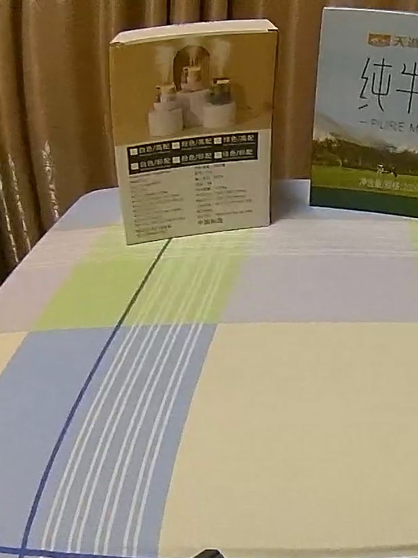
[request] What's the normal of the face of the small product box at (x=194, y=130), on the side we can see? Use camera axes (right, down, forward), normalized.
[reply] [0.06, 0.48, -0.87]
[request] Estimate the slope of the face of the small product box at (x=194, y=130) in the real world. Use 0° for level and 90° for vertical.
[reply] 89 degrees.
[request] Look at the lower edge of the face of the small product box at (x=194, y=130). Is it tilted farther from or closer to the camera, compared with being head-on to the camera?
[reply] Farther.
